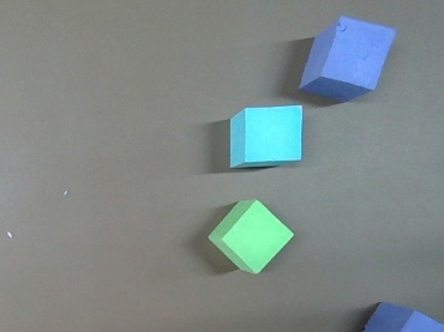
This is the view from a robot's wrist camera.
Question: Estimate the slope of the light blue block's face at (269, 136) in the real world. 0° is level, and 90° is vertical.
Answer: 1 degree

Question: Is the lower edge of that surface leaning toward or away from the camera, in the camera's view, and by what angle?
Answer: 8 degrees toward the camera

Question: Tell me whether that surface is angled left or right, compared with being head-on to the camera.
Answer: right

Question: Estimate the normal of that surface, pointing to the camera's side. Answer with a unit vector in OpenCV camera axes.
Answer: [0.25, -0.08, -0.97]

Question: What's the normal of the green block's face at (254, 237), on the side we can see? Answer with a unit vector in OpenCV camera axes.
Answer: [0.26, -0.10, -0.96]

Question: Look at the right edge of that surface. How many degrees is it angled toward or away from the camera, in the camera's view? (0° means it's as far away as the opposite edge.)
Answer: 19 degrees away from the camera

